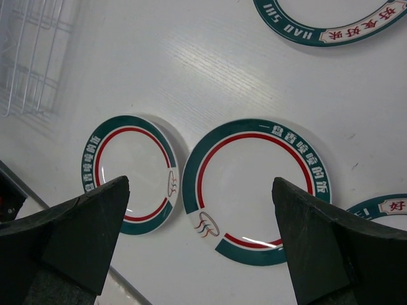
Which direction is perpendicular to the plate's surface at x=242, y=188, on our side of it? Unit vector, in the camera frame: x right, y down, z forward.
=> x=-0.42, y=0.05, z=-0.91
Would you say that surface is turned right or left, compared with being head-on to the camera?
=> left
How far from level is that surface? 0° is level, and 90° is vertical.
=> 1 degree
